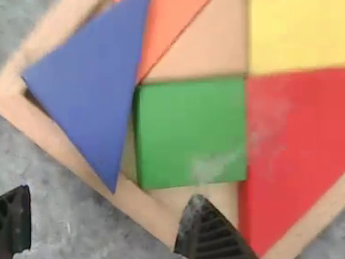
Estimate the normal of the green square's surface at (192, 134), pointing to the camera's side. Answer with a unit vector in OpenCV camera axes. x=0.29, y=0.17, z=-0.94
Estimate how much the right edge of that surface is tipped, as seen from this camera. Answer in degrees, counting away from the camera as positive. 19
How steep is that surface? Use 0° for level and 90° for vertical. 1°
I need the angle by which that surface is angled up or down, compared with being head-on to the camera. 11° down
